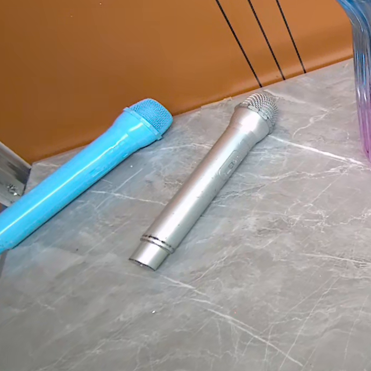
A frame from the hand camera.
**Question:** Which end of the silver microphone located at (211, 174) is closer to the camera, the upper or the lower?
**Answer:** Lower

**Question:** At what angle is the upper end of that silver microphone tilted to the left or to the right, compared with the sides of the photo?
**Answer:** Right by 37 degrees

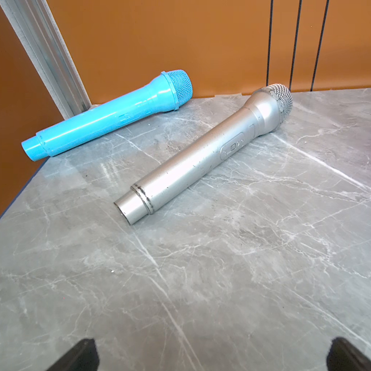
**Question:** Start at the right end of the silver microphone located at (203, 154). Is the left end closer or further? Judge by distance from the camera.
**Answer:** Closer

